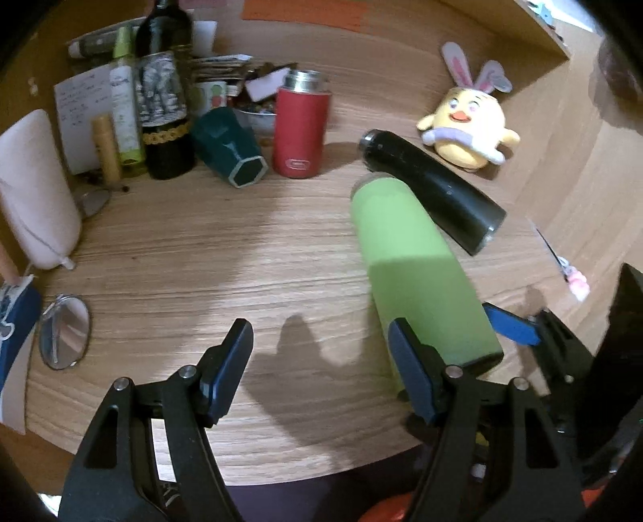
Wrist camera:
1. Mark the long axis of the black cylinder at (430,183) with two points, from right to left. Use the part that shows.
(490,239) and (364,135)
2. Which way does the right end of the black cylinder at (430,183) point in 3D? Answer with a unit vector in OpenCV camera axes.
(0.53, 0.71, -0.46)
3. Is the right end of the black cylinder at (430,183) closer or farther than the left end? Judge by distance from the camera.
closer
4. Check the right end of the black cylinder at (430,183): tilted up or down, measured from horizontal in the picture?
down
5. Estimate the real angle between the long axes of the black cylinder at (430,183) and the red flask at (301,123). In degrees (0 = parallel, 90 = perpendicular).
87 degrees
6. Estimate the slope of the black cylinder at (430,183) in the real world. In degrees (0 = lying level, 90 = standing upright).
3 degrees
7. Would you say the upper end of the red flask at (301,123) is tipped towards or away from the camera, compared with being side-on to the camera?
towards
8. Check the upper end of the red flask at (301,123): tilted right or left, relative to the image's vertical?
right
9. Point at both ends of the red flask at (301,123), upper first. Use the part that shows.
(310,70) and (293,178)
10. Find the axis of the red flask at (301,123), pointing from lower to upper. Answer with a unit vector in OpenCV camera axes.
(0.17, -0.67, -0.72)
